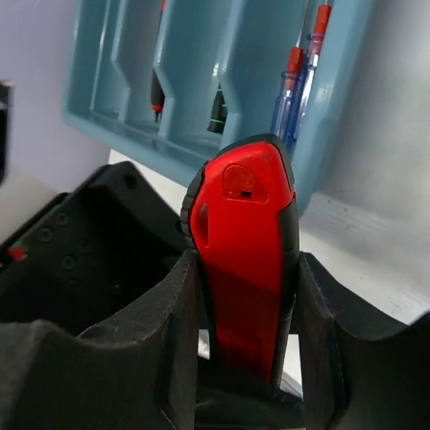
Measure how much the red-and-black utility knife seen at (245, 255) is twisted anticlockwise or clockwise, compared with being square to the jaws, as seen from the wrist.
3° anticlockwise
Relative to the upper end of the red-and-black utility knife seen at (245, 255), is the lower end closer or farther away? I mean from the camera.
farther away
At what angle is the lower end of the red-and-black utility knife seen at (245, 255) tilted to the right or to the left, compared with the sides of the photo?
4° right
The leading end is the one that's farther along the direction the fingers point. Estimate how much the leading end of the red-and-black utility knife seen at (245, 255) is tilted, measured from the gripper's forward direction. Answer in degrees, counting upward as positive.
65
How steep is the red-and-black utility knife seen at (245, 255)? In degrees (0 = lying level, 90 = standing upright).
21°
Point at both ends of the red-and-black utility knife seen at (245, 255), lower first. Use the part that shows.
(254, 384) and (237, 136)
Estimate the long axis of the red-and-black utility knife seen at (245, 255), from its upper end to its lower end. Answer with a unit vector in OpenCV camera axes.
x=0.09, y=0.90, z=0.42
